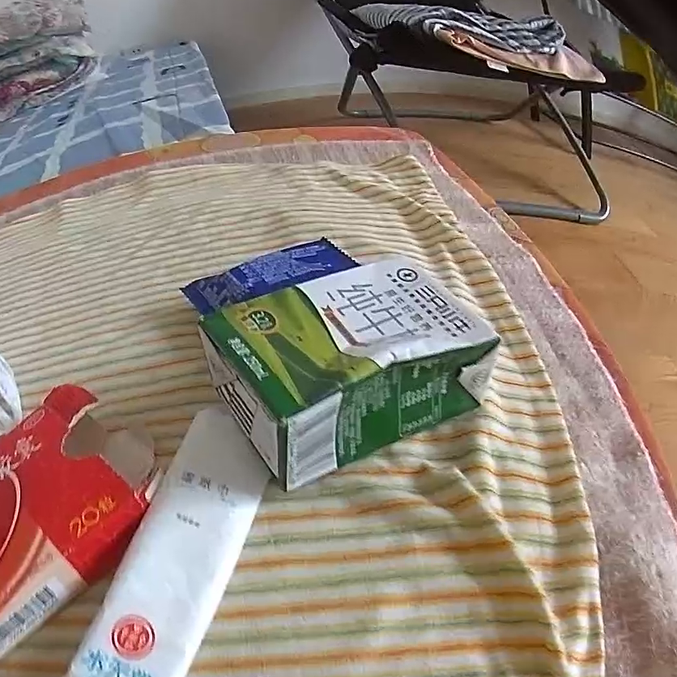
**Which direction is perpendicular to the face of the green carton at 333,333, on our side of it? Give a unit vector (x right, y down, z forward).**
[0.06, -0.77, -0.63]

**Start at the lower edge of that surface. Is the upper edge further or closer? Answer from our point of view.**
further

